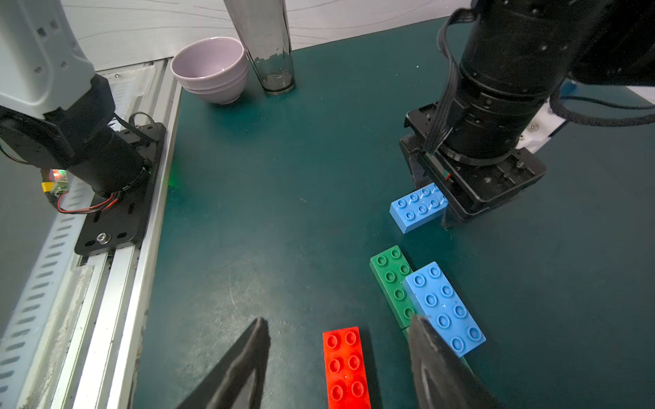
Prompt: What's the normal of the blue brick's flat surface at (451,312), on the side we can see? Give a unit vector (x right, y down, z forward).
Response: (-0.03, -0.53, -0.84)

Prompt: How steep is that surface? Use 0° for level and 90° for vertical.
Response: 0°

